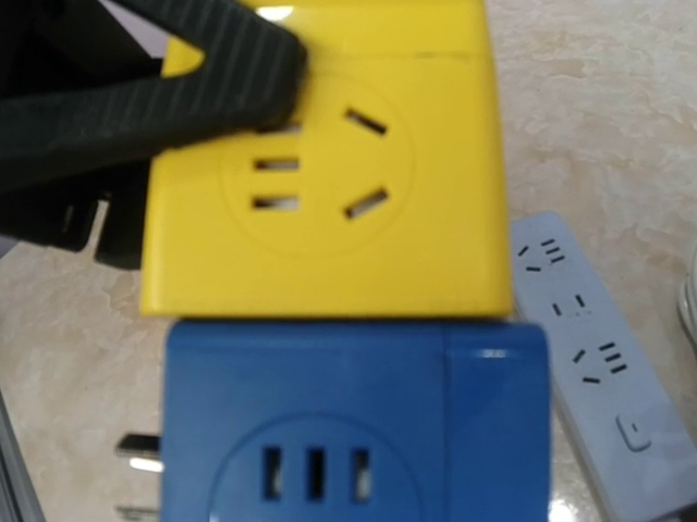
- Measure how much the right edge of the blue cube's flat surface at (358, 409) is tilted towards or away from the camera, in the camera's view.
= 1° towards
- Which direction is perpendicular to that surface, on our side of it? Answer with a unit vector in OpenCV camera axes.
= [-0.04, -0.21, -0.98]
